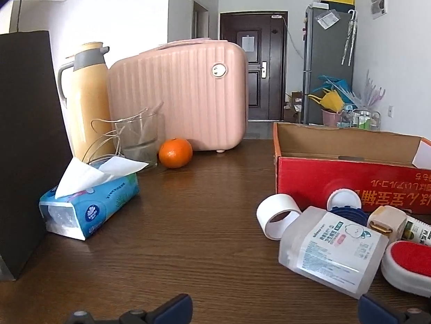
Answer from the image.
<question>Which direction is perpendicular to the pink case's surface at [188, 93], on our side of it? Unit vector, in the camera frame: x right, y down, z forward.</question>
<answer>[-0.16, 0.35, -0.92]</answer>
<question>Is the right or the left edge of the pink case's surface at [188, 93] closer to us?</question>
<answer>The right edge</answer>
